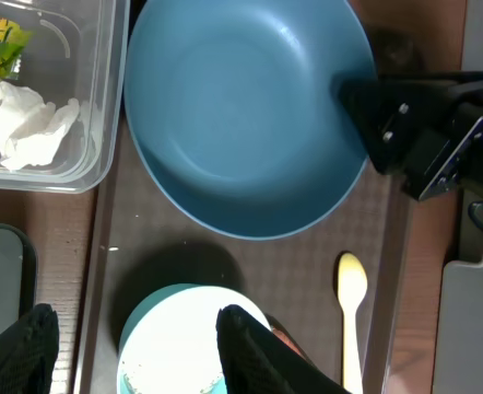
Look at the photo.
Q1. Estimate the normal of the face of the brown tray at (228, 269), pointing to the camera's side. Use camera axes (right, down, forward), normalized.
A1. [0.53, 0.04, -0.85]

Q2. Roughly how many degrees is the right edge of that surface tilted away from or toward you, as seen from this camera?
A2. Away by 30 degrees

